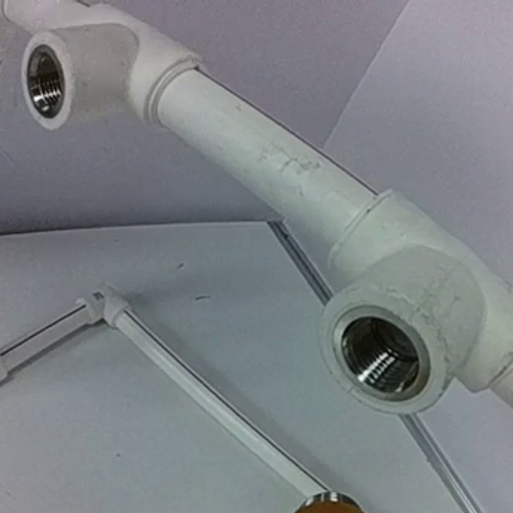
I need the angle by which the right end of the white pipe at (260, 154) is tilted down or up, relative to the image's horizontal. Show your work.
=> Ends: right (349, 227); left (168, 83)
Result: down by 39 deg
